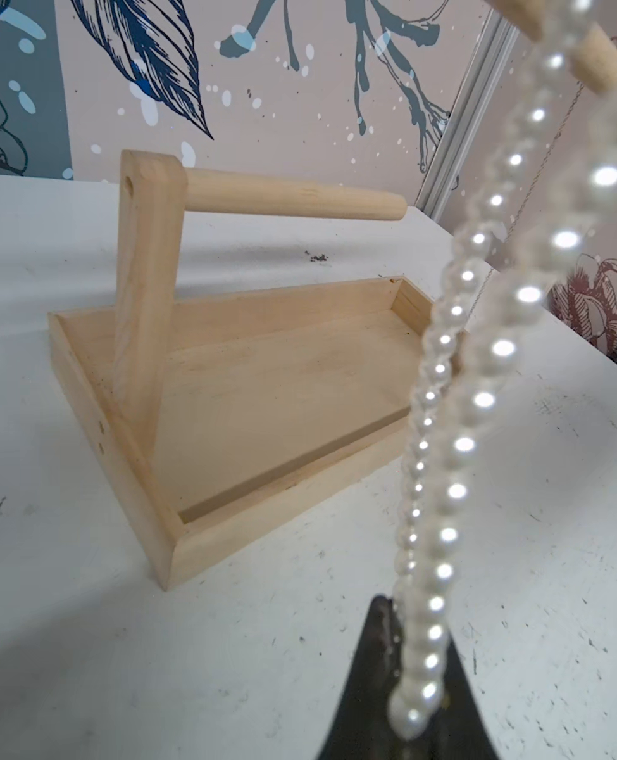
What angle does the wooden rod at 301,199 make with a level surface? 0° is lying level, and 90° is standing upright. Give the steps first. Ends: left 183,190; right 406,208
Axis, right to left (right, down, forward): [-0.76, 0.23, -0.61]
Up: [0.26, -0.73, -0.64]
Result: 1 degree
